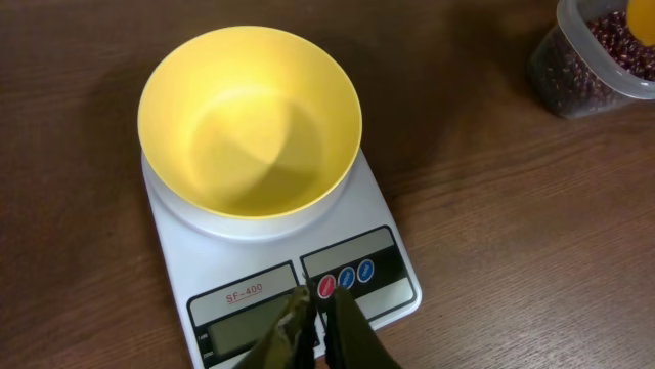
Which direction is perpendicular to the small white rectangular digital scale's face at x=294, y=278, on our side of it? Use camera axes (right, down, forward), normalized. [0.20, -0.25, -0.95]
